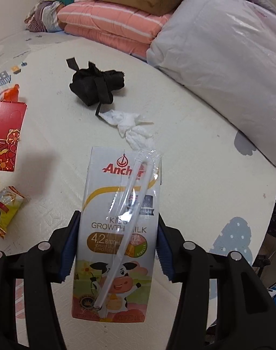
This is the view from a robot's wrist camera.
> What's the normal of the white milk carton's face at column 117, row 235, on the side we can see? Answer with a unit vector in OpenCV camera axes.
x=0.19, y=-0.31, z=-0.93
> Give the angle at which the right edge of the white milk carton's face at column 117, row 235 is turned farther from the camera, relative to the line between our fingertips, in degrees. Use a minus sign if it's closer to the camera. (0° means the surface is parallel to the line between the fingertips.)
4
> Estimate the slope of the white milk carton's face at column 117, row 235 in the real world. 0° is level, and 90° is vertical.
7°.
